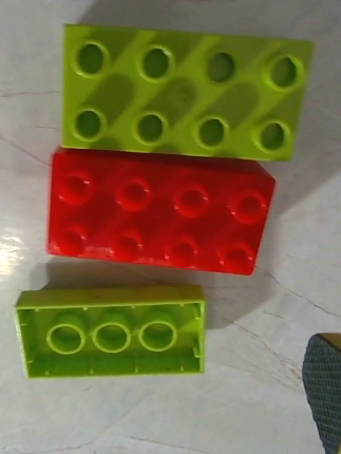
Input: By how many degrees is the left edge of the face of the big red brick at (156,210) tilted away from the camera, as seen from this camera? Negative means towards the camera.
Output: -4
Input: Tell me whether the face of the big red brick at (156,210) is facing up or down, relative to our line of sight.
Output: Down.
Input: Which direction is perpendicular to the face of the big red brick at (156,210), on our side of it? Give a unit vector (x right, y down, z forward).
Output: x=0.09, y=0.38, z=-0.92
